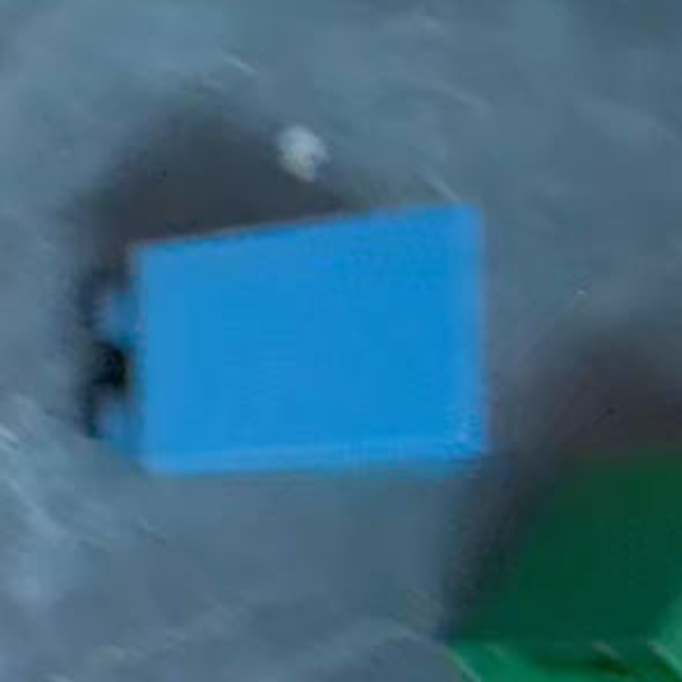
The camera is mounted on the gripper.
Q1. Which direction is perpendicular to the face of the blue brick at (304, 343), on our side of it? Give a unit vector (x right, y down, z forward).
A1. [0.07, -0.14, -0.99]

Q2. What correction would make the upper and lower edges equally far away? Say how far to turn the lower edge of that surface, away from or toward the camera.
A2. Turn it away from the camera by 8 degrees

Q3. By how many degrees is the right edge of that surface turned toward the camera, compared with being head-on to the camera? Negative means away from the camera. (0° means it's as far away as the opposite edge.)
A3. -3

